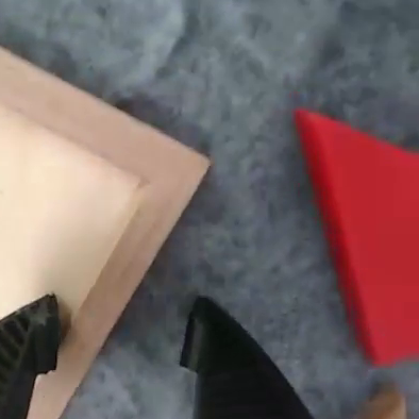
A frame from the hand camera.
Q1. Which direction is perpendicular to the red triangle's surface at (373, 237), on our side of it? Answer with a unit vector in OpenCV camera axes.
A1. x=0.28, y=0.27, z=-0.92

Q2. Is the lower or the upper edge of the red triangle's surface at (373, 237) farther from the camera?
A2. lower

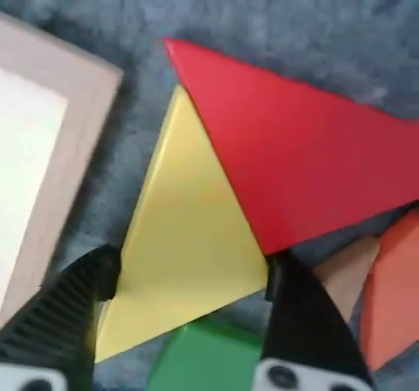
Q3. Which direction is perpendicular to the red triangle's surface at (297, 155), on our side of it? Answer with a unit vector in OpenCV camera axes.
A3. x=0.09, y=0.42, z=-0.90

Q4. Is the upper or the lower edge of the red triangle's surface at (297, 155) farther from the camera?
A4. lower

